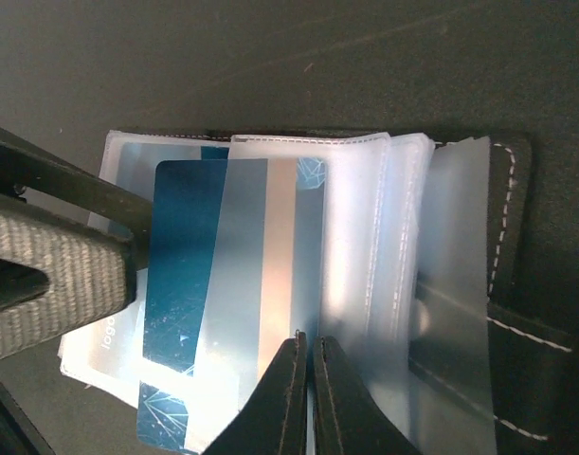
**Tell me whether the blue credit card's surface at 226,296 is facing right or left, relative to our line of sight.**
Left.

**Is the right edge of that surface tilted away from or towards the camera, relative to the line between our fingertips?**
Towards.

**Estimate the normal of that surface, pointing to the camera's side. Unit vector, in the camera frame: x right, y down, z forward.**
x=-0.41, y=-0.08, z=-0.91

